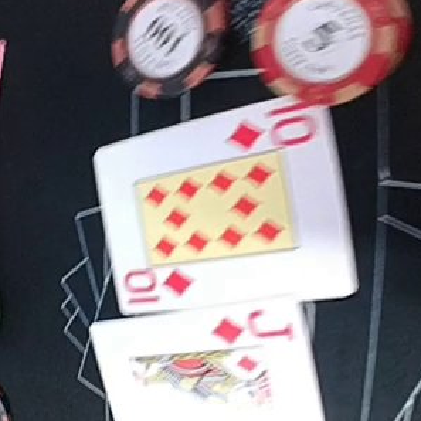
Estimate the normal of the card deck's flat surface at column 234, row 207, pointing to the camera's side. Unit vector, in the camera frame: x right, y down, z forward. [-0.45, 0.06, -0.89]
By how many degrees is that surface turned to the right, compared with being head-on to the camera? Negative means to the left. -24
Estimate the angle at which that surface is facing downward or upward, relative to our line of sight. 4° down
